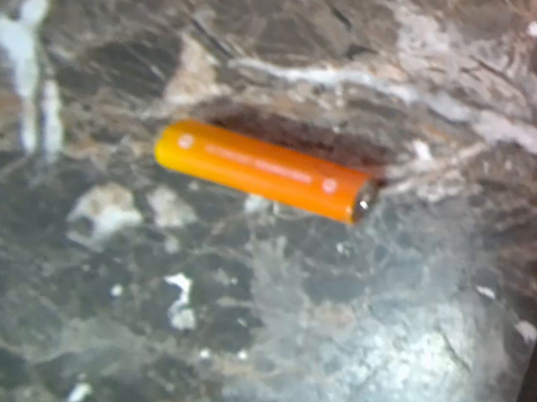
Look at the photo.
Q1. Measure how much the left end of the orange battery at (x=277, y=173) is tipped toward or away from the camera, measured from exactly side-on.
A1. 33° away

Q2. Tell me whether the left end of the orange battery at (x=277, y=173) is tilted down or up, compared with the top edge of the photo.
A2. up

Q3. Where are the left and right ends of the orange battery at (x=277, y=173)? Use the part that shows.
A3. (x=160, y=136) and (x=371, y=204)

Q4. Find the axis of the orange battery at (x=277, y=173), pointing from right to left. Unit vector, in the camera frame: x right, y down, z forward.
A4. x=-0.78, y=-0.35, z=0.52

